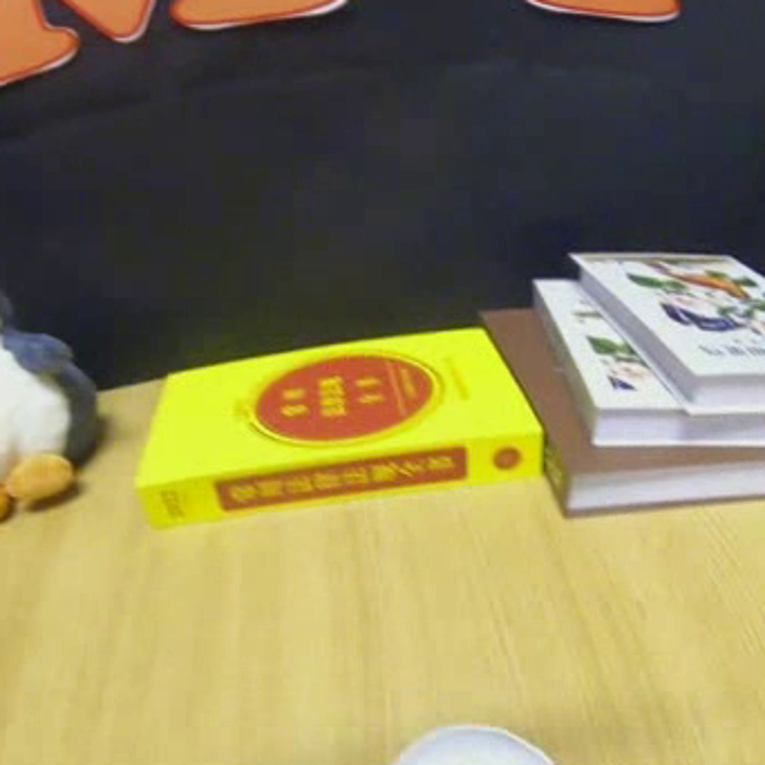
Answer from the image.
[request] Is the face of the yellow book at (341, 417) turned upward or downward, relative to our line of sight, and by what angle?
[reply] up by 59 degrees
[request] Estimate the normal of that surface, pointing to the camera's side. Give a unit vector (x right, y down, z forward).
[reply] [-0.11, -0.88, -0.47]
